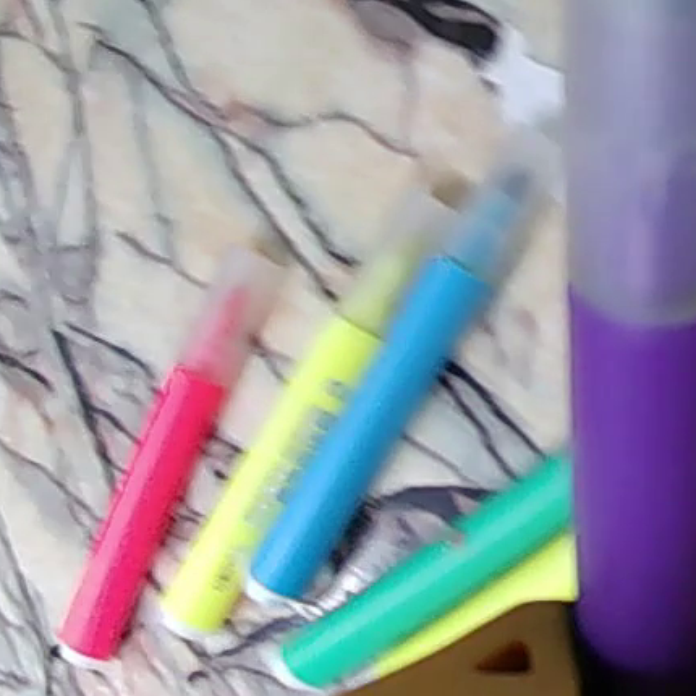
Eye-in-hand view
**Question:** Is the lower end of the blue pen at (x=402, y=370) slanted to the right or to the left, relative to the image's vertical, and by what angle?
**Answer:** 32 deg left

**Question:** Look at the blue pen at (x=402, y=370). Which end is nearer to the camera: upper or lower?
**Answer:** upper

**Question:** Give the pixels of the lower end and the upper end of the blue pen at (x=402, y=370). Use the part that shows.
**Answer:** (x=264, y=597) and (x=547, y=138)

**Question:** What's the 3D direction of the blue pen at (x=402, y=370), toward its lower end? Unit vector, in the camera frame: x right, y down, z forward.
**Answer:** (-0.52, 0.84, 0.15)

